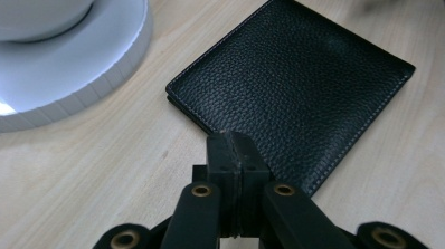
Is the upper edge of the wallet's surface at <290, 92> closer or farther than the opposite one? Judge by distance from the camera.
Farther.
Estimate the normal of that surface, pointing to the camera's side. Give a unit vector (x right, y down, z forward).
[0.00, -0.48, -0.88]
